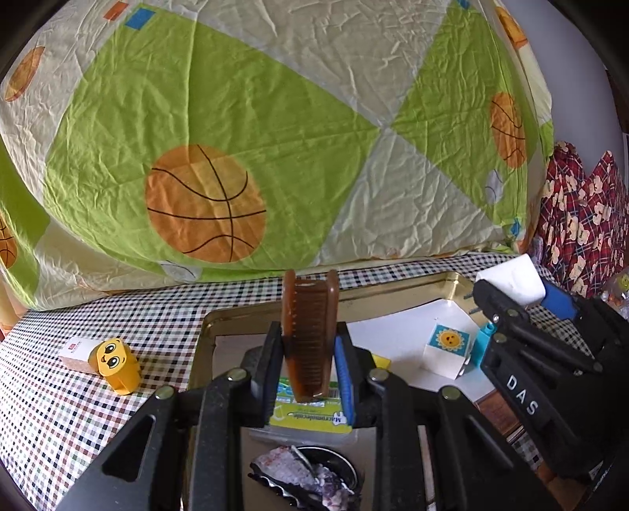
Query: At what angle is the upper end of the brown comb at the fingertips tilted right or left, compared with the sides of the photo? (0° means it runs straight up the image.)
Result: right by 2°
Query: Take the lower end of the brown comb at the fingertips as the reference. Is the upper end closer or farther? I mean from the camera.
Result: closer
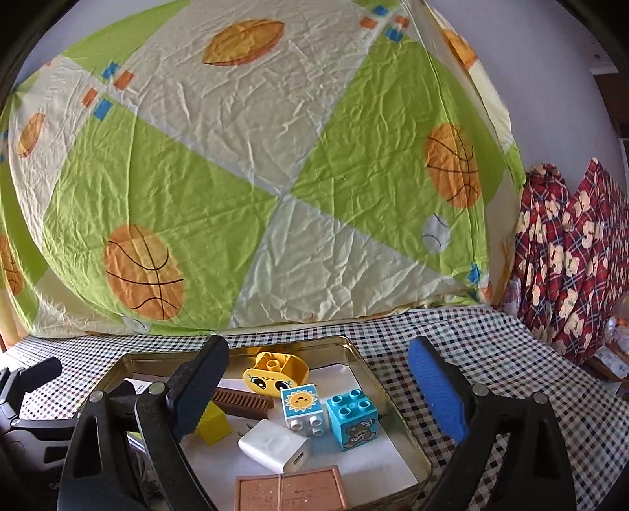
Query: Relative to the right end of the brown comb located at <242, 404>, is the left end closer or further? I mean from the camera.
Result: further
